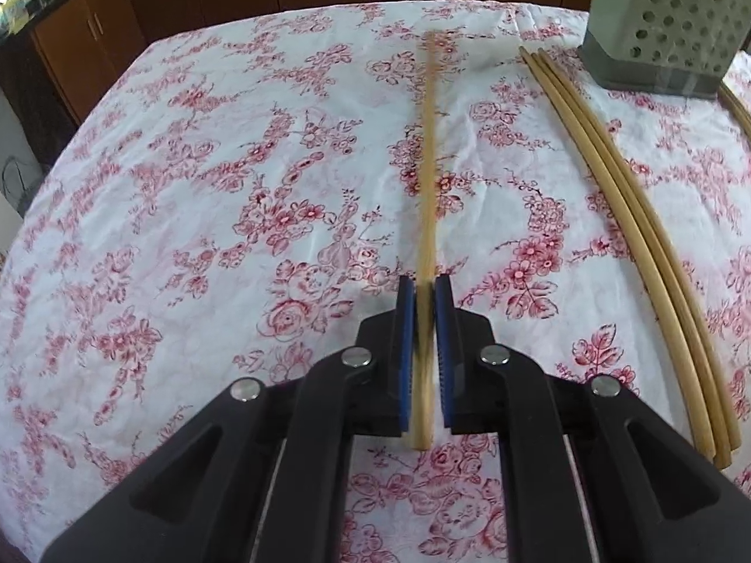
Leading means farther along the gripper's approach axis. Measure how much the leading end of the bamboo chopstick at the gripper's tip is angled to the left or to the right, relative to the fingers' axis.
Right by 2°
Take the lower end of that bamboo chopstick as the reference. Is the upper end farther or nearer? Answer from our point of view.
Farther
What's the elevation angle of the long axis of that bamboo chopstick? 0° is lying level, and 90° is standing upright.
2°
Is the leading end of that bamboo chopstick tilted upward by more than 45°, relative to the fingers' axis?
No
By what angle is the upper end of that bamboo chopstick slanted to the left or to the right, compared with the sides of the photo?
Right by 1°
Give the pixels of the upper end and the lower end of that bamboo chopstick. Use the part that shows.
x=430, y=32 and x=421, y=450
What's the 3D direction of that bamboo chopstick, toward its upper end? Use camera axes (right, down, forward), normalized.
(0.10, -0.89, 0.44)
